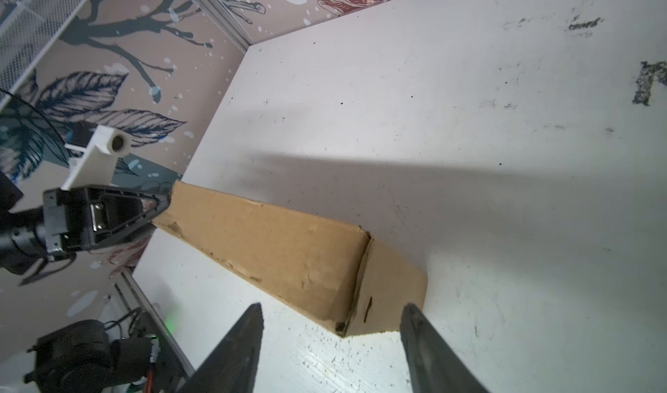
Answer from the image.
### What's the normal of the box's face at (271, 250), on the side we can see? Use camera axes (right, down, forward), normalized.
(-0.47, -0.49, -0.74)

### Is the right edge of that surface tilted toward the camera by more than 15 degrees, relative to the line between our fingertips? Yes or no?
Yes

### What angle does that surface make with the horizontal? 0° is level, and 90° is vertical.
9 degrees

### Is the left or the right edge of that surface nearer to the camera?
Right

